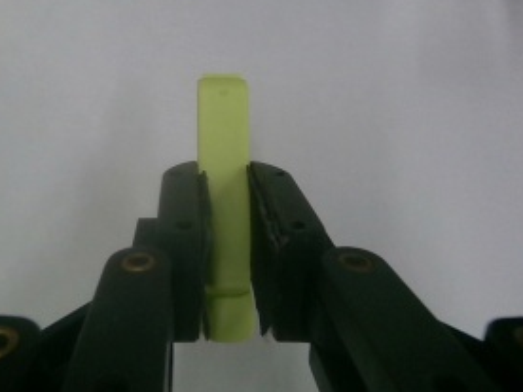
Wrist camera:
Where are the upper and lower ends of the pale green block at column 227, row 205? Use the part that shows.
column 222, row 75 and column 233, row 341
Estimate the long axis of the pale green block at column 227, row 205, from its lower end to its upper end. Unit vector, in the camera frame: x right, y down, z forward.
x=-0.05, y=-0.99, z=0.11
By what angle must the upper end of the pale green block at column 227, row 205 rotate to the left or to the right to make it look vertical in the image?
turn it 2° to the right
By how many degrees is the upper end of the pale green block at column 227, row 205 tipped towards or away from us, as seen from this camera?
5° away from us
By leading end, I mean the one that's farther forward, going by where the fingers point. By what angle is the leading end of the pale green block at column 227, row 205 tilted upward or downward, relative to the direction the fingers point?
62° upward
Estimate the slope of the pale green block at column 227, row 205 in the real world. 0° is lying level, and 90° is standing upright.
15°
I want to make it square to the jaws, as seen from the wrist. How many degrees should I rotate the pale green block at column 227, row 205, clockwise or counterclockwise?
turn it 2° clockwise
